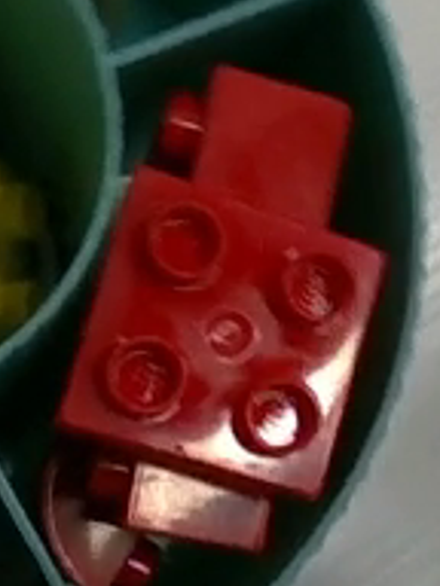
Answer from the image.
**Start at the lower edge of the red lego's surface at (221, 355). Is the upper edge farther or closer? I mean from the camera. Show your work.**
Normal (right, down, forward): (0.24, -0.21, -0.95)
Result: farther

